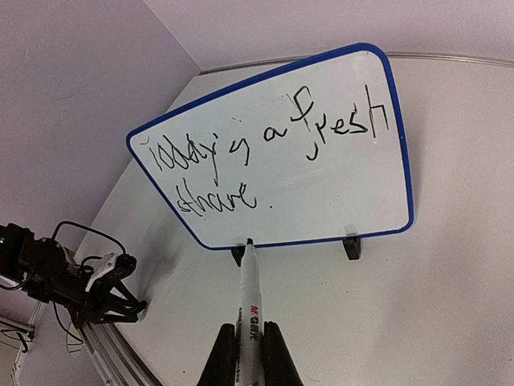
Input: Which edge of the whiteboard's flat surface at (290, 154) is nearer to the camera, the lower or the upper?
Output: Upper.
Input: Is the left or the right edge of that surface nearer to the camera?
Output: Right.
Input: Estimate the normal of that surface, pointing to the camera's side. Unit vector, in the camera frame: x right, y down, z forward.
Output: x=-0.27, y=0.64, z=-0.72
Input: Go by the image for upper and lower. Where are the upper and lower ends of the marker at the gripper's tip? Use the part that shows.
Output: (249, 239) and (249, 385)
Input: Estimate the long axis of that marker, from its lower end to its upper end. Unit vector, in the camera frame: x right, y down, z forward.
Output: x=-0.02, y=-0.43, z=0.90
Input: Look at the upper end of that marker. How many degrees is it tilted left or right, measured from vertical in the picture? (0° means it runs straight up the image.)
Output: 0 deg.
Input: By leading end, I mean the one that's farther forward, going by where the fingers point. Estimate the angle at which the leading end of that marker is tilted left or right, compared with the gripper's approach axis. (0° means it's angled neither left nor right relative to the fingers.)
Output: 0 deg.
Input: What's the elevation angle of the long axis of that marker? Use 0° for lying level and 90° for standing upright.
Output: 24 deg.
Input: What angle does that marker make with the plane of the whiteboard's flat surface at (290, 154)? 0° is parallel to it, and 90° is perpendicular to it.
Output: 67 deg.
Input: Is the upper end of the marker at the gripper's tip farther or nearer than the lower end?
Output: Farther.
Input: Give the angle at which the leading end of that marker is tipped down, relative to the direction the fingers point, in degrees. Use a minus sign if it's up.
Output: 0
